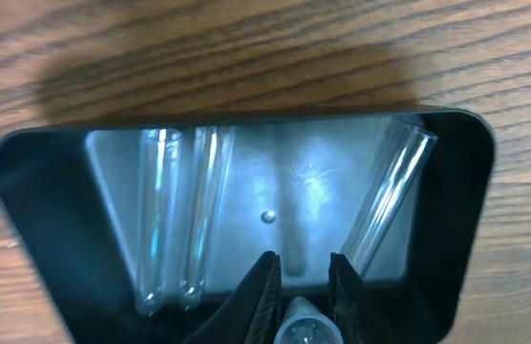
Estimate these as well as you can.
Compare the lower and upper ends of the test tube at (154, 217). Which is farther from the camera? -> the lower end
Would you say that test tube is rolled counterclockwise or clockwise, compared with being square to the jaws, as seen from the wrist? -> clockwise
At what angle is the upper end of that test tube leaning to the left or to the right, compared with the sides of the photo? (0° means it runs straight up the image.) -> 5 degrees to the right
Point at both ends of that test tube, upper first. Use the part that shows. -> (162, 128) and (146, 315)
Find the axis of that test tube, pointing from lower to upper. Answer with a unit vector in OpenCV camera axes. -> x=0.20, y=-0.90, z=-0.38
